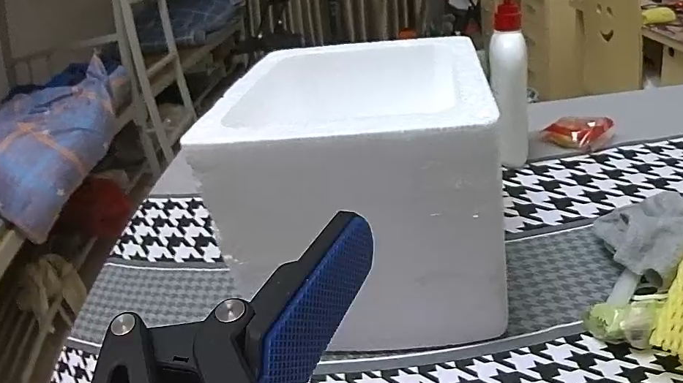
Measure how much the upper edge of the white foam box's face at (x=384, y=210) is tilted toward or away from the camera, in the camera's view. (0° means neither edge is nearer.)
33° toward
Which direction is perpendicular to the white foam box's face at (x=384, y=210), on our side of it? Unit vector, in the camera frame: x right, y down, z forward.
(-0.11, 0.51, -0.85)
